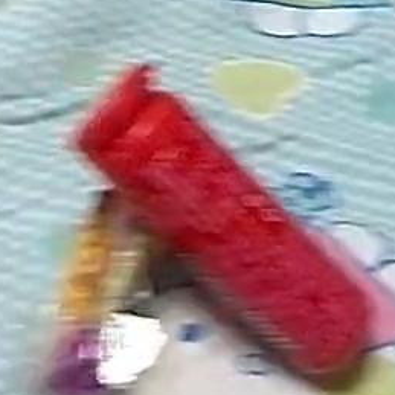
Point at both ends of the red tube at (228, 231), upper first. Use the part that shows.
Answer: (101, 96) and (356, 363)
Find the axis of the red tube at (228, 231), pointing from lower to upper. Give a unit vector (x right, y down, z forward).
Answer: x=-0.66, y=-0.71, z=-0.24
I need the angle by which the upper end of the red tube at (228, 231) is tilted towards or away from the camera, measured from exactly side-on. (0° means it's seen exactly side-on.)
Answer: 17 deg towards
